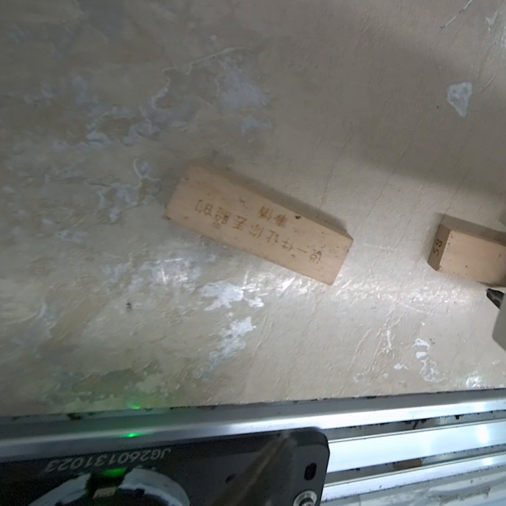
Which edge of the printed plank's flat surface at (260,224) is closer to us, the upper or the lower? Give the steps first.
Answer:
Normal (right, down, forward): x=-0.04, y=0.30, z=-0.95
Result: the upper edge
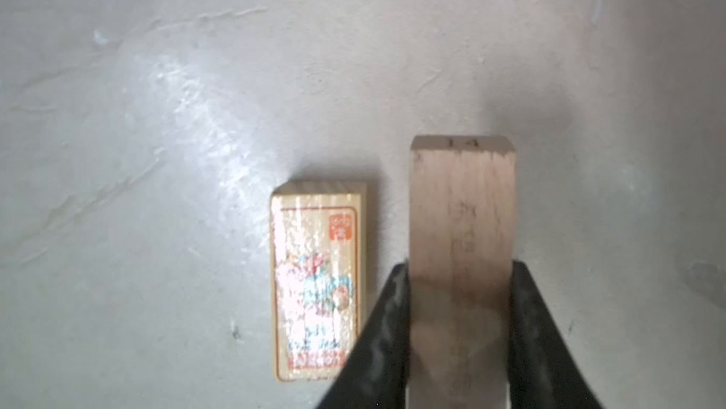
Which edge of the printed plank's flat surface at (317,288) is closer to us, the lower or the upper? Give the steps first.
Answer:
Normal (right, down, forward): x=-0.12, y=0.35, z=-0.93
Result: the upper edge
